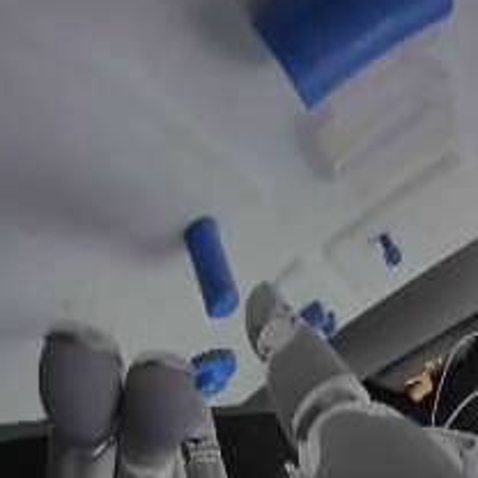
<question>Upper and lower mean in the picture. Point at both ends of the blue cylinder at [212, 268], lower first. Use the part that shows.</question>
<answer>[226, 314] and [196, 221]</answer>
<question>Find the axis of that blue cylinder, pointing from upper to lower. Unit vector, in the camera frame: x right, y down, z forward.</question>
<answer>x=0.33, y=0.71, z=-0.63</answer>
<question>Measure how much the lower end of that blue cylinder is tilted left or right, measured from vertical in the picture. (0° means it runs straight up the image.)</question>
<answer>Right by 18°.</answer>
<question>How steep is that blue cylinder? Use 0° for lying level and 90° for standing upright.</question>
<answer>87°.</answer>
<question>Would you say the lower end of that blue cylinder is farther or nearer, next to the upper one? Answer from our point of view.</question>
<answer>Nearer.</answer>
